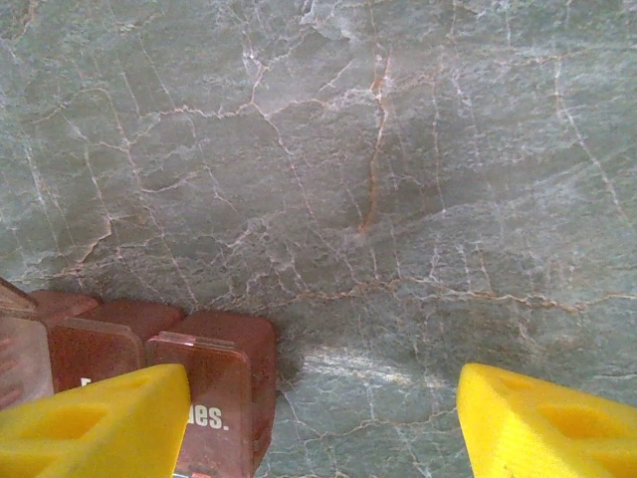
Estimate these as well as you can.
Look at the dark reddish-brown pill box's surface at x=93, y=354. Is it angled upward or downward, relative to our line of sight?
downward
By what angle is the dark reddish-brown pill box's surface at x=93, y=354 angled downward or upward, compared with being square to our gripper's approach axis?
upward by 17 deg
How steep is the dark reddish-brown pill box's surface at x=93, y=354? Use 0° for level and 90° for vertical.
2 deg
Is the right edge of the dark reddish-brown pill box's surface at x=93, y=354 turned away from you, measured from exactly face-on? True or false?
false
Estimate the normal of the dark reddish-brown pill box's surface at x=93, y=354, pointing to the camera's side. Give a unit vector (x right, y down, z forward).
x=-0.24, y=0.16, z=-0.96
